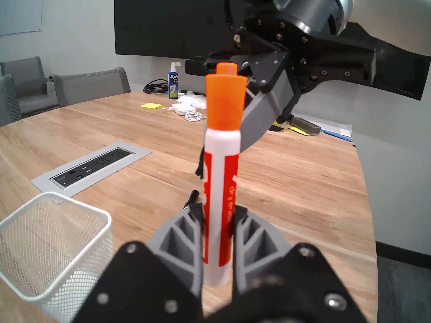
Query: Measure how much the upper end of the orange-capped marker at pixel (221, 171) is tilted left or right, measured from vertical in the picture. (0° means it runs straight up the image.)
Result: 3° right
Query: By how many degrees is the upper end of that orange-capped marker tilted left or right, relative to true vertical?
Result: 4° left
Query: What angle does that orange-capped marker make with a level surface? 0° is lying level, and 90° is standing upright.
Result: 79°
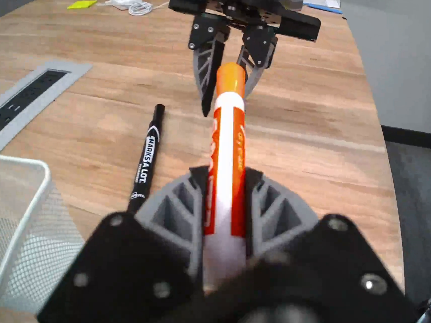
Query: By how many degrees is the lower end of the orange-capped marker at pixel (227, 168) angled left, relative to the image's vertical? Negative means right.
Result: 2
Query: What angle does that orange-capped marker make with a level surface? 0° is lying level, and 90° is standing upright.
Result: 8°
